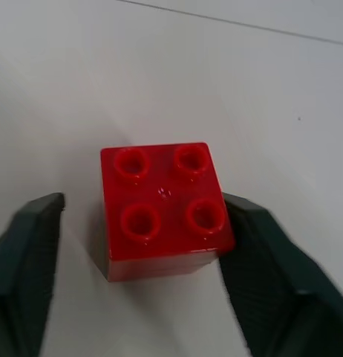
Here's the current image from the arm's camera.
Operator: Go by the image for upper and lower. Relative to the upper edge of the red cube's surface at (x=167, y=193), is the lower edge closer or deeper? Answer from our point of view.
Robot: Closer.
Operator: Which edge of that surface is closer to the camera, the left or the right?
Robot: Left.
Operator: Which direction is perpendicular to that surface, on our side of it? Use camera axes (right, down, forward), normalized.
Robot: x=0.15, y=-0.42, z=-0.89
